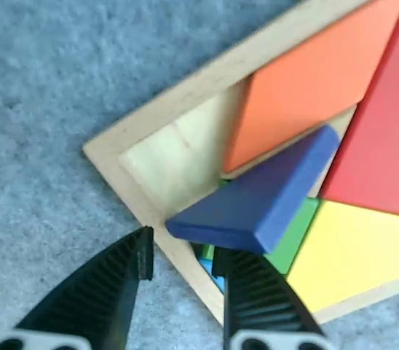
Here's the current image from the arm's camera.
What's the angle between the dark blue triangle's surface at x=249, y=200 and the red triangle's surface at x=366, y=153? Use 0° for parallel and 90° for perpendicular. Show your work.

Normal (right, down, forward): x=-0.58, y=-0.75, z=-0.33
Other normal: x=0.06, y=0.42, z=-0.91
Result: 87 deg.

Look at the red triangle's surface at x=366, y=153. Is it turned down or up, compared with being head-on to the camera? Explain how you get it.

Normal (right, down, forward): x=0.06, y=0.42, z=-0.91
Result: Down.

